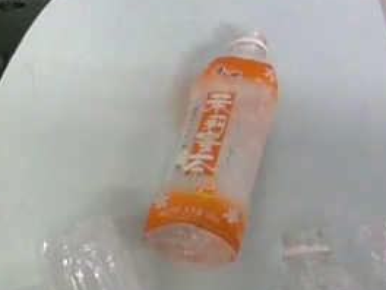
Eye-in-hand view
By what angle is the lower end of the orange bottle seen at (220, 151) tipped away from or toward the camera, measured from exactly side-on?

37° toward

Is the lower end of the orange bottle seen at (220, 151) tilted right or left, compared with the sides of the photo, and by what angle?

15° left

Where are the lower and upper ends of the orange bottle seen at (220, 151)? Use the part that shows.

(190, 263) and (252, 32)

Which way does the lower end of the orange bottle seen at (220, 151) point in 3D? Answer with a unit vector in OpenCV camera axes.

(-0.19, 0.79, -0.59)

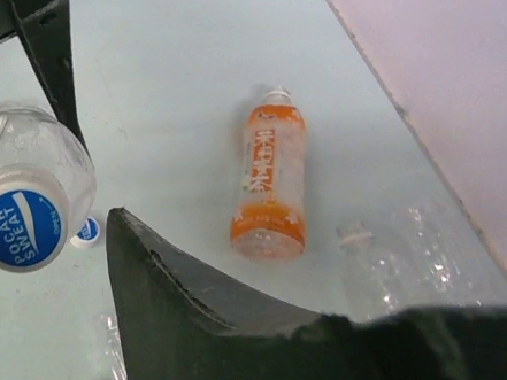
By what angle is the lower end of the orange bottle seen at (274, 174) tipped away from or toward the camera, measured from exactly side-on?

38° toward

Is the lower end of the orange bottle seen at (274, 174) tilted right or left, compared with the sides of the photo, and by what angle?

4° left

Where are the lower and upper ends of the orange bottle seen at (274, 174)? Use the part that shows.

(268, 259) and (279, 88)

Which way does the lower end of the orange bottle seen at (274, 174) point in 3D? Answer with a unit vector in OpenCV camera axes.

(-0.08, 0.82, -0.57)

